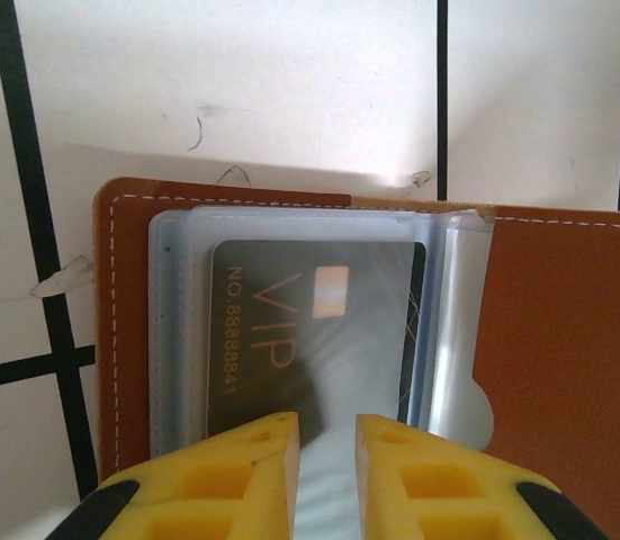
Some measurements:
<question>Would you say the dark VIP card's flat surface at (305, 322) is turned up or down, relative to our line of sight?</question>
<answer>down</answer>
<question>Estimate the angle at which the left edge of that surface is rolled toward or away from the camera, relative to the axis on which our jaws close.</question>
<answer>toward the camera by 33 degrees</answer>
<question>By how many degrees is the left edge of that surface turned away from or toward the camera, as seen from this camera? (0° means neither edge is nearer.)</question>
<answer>toward the camera by 33 degrees</answer>
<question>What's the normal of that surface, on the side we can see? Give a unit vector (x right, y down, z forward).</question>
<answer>x=0.53, y=0.21, z=-0.83</answer>
